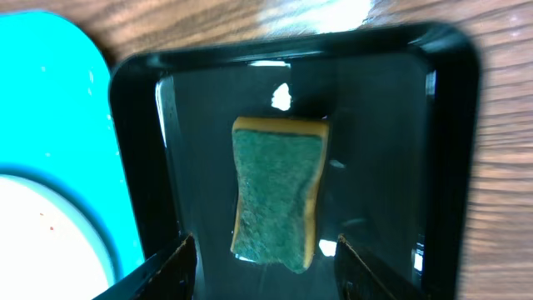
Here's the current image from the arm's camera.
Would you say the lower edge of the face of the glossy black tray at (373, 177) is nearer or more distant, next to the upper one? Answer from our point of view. more distant
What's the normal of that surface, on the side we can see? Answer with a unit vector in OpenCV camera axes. [-0.17, 0.26, -0.95]
